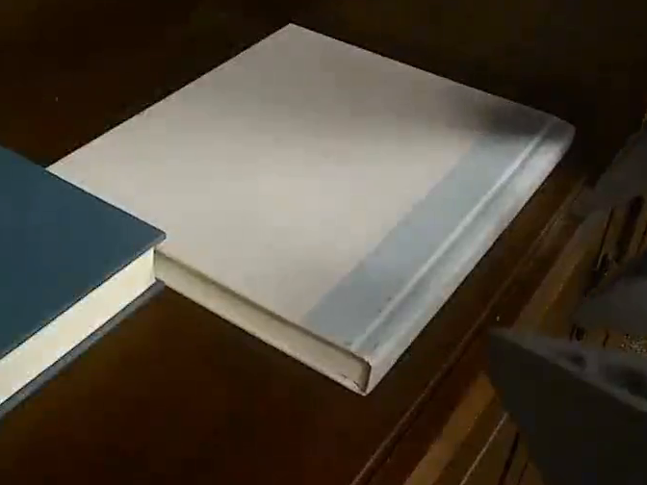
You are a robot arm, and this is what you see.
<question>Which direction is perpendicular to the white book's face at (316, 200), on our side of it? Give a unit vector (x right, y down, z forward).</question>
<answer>x=0.12, y=-0.77, z=-0.62</answer>
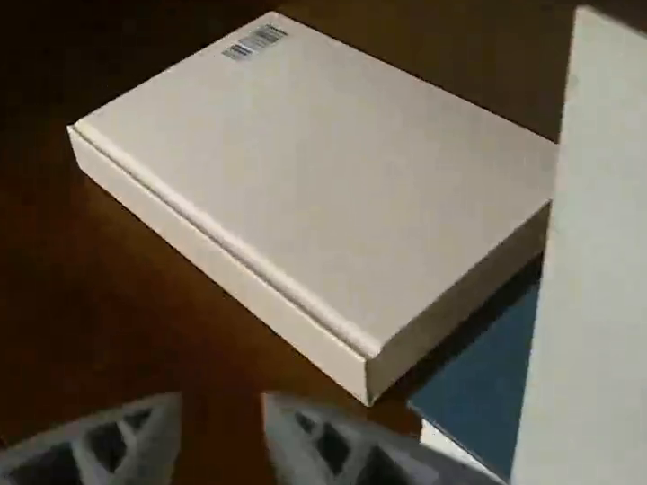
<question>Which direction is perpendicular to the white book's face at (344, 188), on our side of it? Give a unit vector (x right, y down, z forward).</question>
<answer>x=-0.08, y=-0.69, z=-0.71</answer>
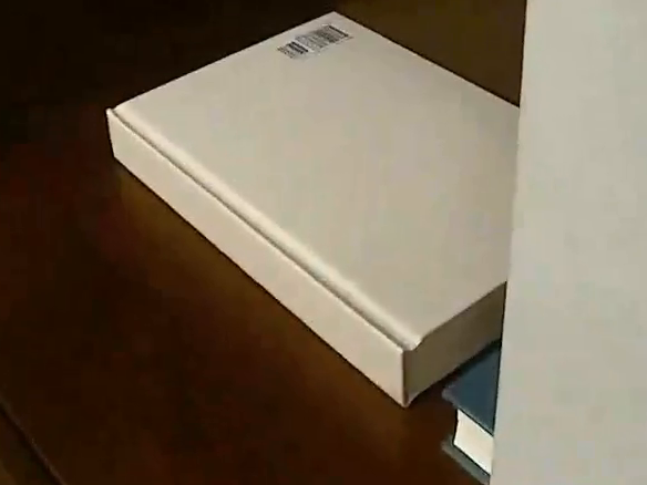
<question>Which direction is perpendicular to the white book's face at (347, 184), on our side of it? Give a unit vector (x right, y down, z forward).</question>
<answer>x=-0.06, y=-0.76, z=-0.65</answer>
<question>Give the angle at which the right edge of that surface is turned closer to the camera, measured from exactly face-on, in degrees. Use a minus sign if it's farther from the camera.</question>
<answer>5</answer>
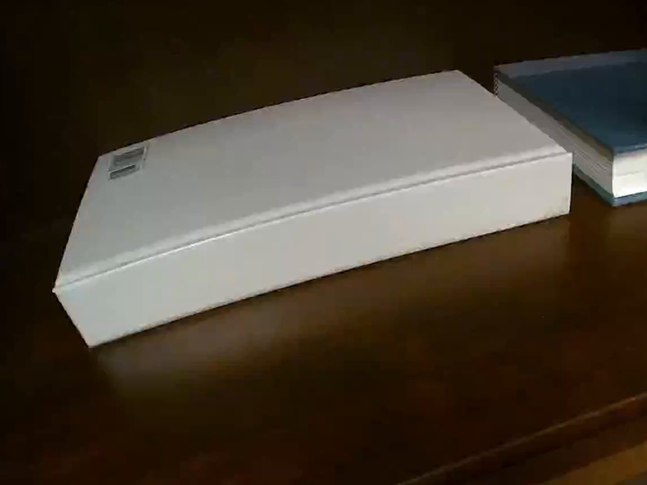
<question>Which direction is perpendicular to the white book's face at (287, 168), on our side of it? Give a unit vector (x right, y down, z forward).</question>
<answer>x=-0.23, y=-0.84, z=-0.49</answer>
